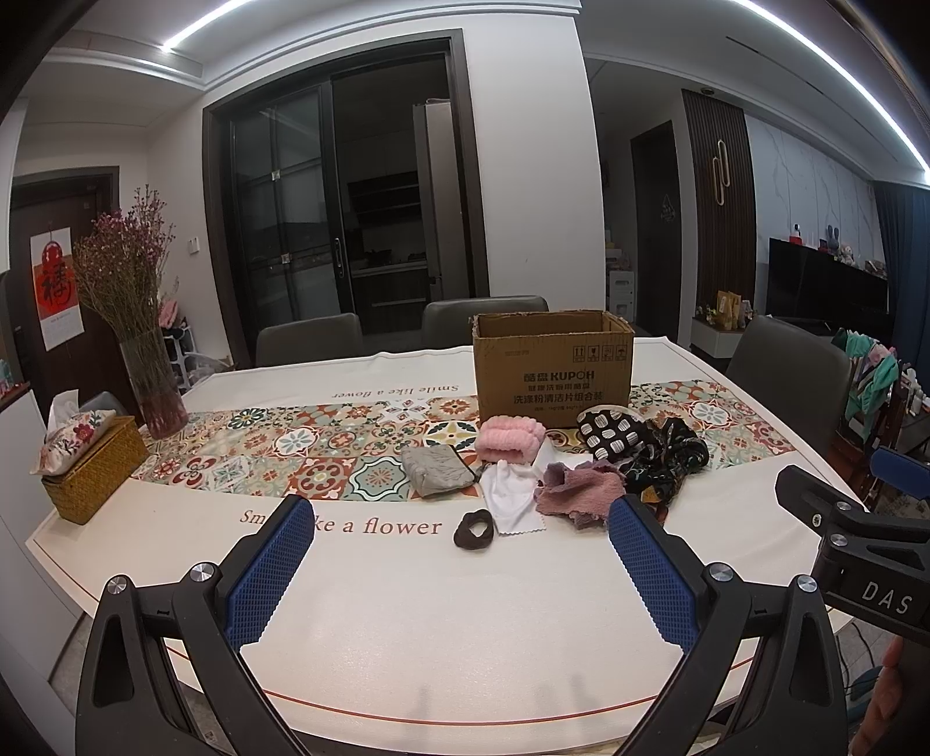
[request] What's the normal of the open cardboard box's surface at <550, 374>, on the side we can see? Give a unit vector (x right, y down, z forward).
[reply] (-0.07, 0.40, -0.91)
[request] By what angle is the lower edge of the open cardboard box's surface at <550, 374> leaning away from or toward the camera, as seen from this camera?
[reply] Away by 24°.
